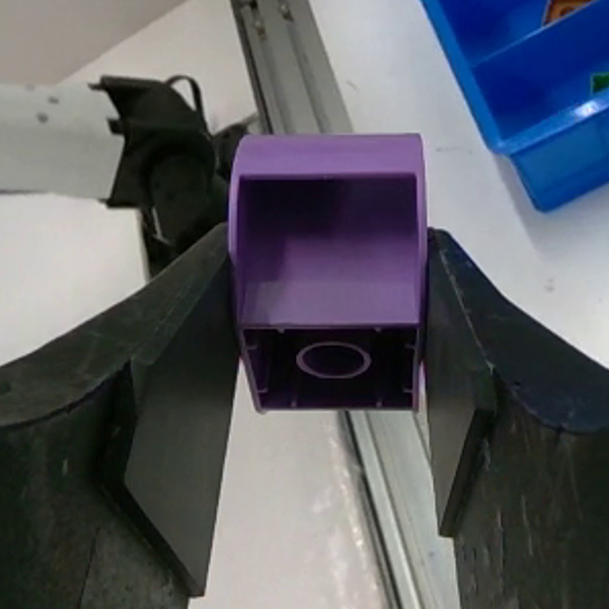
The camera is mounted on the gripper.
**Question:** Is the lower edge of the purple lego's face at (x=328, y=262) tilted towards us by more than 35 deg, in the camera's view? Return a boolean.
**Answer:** False

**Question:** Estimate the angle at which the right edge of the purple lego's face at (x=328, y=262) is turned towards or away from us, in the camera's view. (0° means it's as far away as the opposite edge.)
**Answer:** Towards by 10 deg

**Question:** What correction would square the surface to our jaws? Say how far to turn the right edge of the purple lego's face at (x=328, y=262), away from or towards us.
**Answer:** Turn it away from us by 7 deg

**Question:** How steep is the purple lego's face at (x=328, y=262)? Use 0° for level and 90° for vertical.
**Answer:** 22 deg

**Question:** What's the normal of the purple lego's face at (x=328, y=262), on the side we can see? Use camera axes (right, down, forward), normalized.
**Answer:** x=-0.19, y=-0.23, z=-0.95

